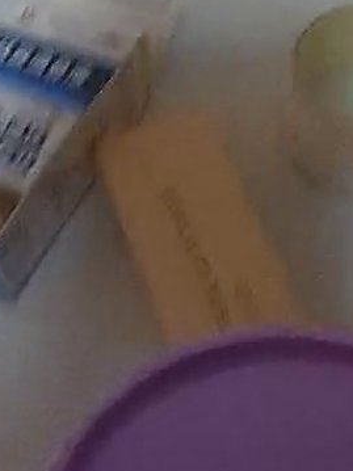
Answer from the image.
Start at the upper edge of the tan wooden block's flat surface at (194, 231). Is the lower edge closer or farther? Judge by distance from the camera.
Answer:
closer
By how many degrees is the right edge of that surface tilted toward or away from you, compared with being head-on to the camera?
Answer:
toward me by 1 deg
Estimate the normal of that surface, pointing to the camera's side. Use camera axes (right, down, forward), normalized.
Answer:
[-0.03, -0.48, -0.88]
